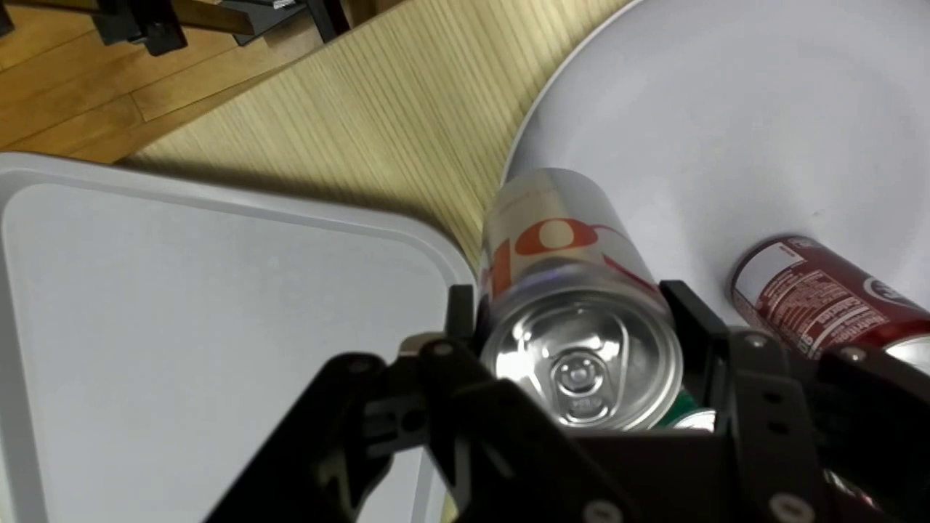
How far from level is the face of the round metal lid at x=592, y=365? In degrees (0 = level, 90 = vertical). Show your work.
Normal (right, down, forward): (-0.11, 0.27, -0.96)
Up: (-0.05, 0.35, -0.93)
Result: 6 degrees
